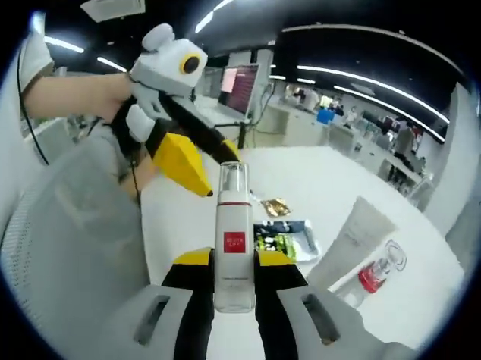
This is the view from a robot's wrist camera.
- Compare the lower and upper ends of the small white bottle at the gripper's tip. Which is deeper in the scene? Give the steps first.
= Ends: upper (233, 162); lower (234, 312)
Axis, lower to upper (right, down, forward): x=-0.03, y=-0.85, z=0.52
Result: Upper
